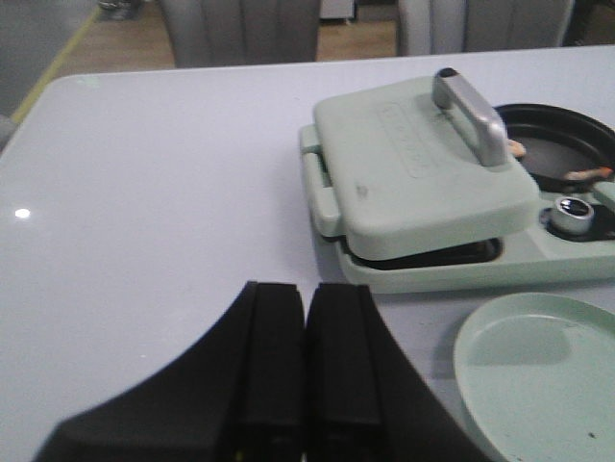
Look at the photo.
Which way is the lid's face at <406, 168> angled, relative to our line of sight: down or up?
Up.
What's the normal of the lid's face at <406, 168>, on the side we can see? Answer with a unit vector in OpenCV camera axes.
[-0.18, -0.72, -0.67]
